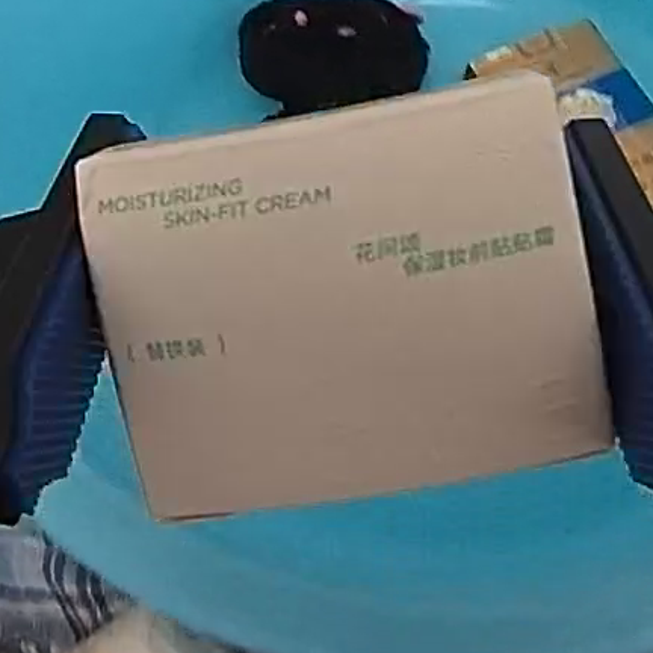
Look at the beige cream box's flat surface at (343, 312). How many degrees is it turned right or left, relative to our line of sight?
2° left
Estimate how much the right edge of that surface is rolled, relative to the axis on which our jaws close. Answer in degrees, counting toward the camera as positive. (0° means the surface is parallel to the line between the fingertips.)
2
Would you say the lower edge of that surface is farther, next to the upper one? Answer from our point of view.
yes
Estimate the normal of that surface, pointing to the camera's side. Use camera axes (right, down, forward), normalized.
x=-0.05, y=0.23, z=-0.97
